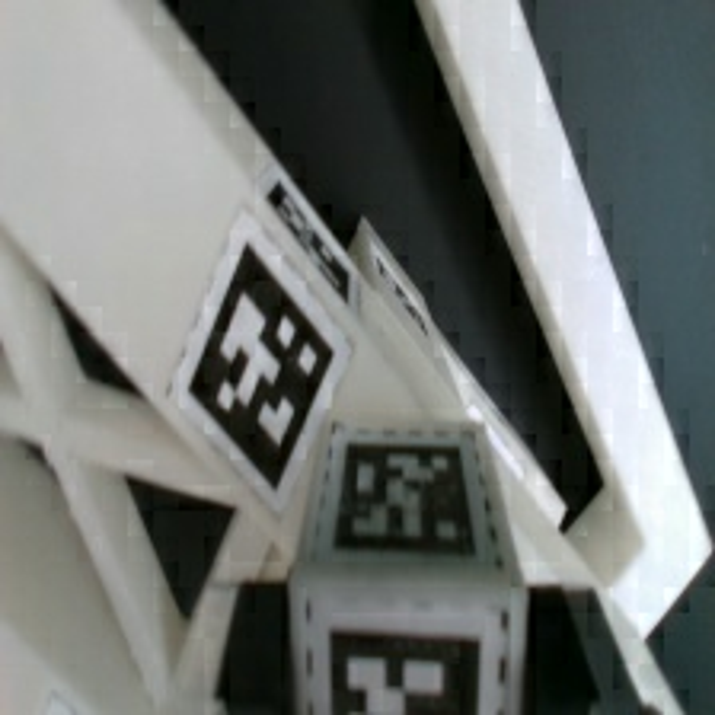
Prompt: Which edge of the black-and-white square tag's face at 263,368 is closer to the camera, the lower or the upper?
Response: upper

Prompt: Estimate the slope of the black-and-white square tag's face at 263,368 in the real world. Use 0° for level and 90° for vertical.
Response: 4 deg

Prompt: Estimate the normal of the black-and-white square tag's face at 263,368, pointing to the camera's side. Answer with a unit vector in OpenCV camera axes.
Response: x=0.00, y=0.24, z=-0.97

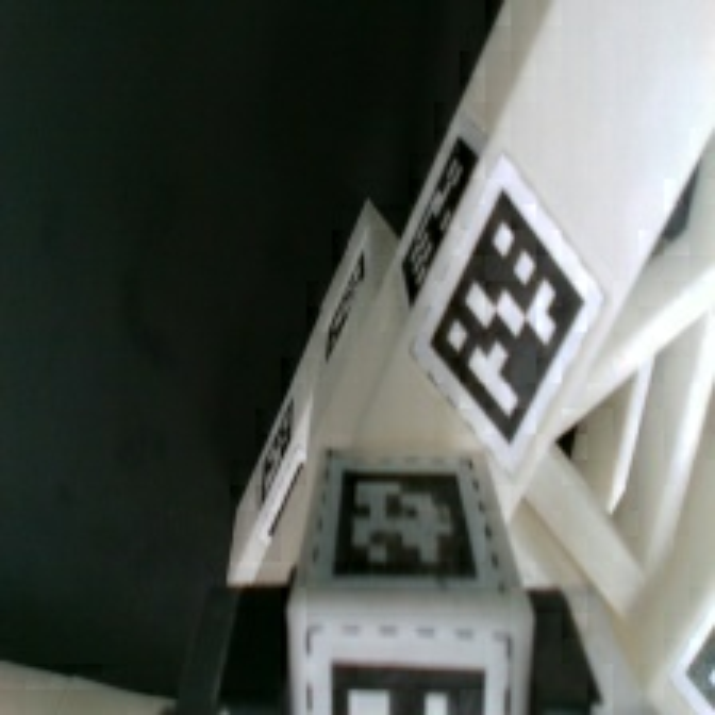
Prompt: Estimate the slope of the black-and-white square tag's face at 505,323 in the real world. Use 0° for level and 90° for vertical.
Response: 1 deg

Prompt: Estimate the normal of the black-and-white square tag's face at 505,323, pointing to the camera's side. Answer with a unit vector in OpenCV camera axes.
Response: x=0.00, y=0.34, z=-0.94

